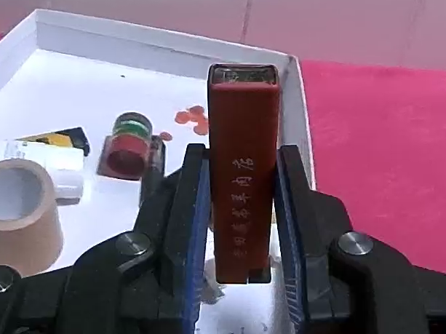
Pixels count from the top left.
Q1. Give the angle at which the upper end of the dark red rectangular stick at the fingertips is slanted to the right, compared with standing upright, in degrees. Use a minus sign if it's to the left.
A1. -10

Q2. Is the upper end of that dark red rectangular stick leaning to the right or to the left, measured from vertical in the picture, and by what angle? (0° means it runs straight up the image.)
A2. 1° to the right

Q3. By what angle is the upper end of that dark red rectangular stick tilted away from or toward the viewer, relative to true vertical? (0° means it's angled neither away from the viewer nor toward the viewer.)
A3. 5° away from the viewer

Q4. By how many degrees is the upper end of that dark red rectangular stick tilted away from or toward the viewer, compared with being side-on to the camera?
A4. 41° toward the viewer

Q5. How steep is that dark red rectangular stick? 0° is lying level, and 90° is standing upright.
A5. 79°

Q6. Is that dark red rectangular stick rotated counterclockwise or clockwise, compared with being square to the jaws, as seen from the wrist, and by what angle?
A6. 0°

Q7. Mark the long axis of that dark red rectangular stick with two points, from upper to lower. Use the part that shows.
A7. (245, 64) and (241, 285)

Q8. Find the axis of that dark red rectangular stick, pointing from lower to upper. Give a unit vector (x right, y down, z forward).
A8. (-0.01, -0.79, -0.61)

